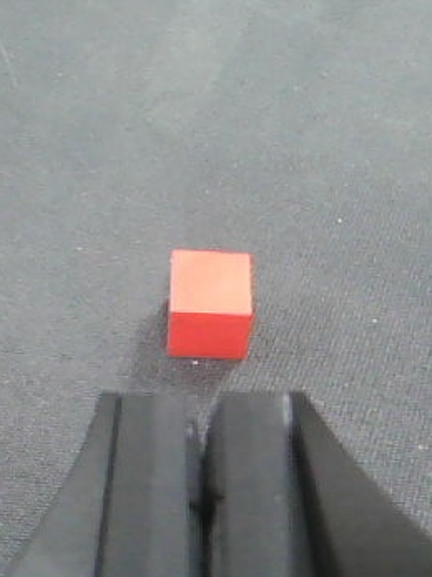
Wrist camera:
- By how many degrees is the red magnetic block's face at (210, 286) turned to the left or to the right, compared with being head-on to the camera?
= right by 3 deg
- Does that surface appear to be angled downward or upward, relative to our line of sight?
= up
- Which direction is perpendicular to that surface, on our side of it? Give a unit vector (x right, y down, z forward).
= [0.05, -0.64, -0.76]
